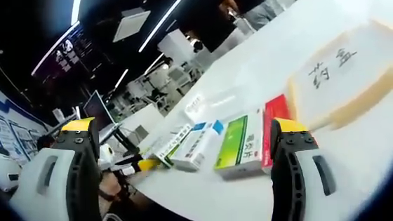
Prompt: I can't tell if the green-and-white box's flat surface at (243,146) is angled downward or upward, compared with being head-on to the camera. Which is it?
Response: Upward.

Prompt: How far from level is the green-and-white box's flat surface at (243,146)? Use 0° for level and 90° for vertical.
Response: 1 degree.

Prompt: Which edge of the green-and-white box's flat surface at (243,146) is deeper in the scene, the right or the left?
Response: The left edge.

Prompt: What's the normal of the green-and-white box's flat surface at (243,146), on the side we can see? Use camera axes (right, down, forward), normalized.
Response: [-0.60, -0.73, -0.32]

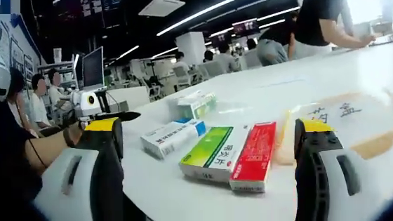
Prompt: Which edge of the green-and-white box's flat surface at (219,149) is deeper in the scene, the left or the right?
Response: The left edge.

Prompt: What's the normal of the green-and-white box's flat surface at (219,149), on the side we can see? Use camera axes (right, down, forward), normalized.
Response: [-0.22, -0.93, -0.30]

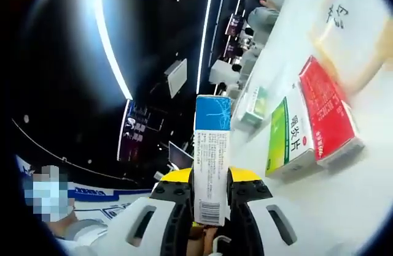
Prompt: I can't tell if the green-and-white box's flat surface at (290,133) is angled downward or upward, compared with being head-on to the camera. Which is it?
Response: Upward.

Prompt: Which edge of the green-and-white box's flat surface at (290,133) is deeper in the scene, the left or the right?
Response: The left edge.

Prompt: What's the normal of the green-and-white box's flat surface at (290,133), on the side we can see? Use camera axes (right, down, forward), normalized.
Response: [-0.89, -0.43, 0.14]

